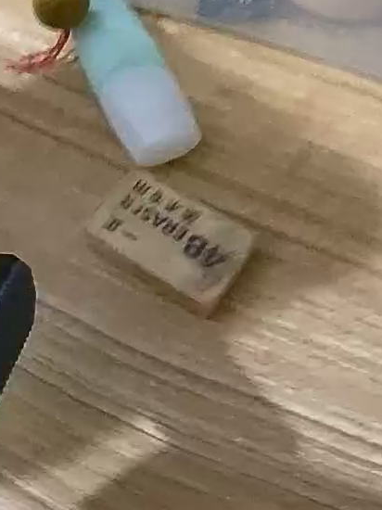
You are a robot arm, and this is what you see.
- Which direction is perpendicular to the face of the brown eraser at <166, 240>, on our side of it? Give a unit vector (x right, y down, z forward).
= [0.00, -0.38, -0.92]
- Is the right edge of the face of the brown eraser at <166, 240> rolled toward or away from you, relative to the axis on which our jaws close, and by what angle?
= away by 2°
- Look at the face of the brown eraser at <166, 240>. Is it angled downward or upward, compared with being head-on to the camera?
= up
